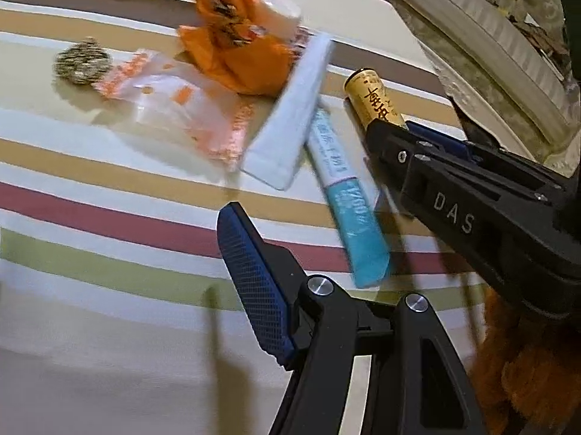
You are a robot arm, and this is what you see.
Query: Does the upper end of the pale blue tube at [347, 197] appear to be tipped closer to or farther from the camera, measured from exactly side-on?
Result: Farther from the camera
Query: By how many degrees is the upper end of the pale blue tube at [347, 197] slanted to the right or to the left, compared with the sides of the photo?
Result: 22° to the left
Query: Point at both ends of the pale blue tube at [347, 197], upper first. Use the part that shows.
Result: [308, 113] and [377, 284]
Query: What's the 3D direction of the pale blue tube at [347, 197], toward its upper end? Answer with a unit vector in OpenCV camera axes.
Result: [-0.35, -0.91, 0.22]
